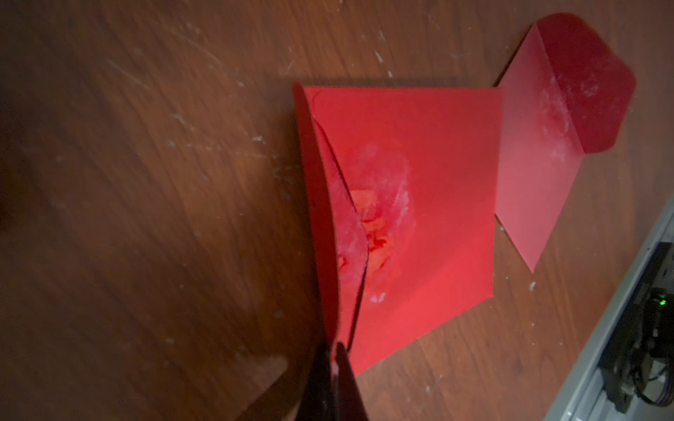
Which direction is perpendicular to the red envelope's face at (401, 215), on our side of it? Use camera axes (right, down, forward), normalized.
[0.49, 0.08, -0.87]
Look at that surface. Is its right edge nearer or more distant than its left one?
more distant
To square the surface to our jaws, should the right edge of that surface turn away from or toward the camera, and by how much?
turn it 28° toward the camera
